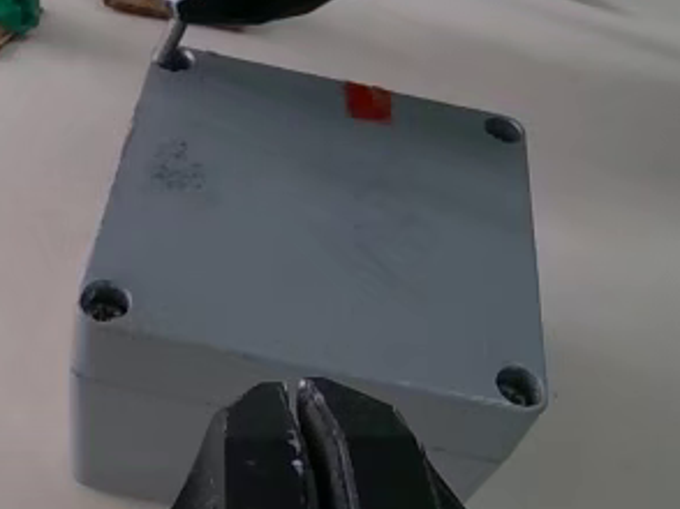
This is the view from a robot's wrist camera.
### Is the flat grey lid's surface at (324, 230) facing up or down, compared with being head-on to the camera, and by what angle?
41° up

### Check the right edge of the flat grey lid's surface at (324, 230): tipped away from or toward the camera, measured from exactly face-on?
away

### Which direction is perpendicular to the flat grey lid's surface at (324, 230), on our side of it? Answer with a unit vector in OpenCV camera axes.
x=0.25, y=-0.62, z=-0.74

